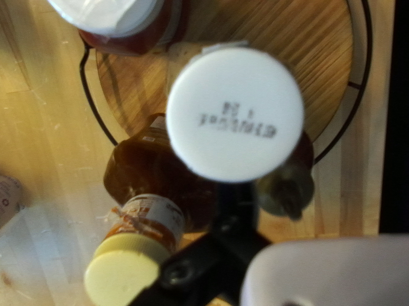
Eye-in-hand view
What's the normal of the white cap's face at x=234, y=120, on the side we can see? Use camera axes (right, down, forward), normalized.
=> (-0.05, 0.30, -0.95)
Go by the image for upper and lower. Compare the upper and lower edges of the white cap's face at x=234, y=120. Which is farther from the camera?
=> lower
